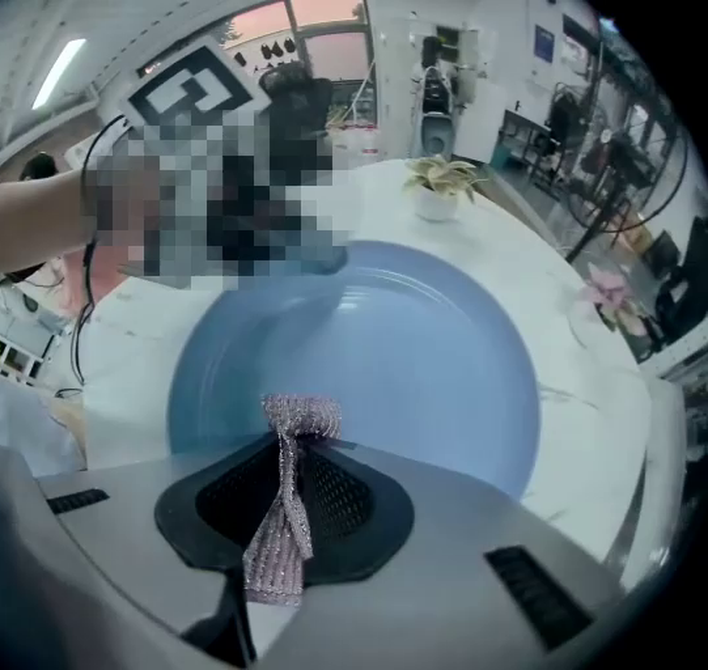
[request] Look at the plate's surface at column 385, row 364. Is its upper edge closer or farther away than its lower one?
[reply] farther away
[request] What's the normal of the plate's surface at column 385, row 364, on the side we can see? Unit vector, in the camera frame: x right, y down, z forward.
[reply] x=0.04, y=-0.45, z=-0.89
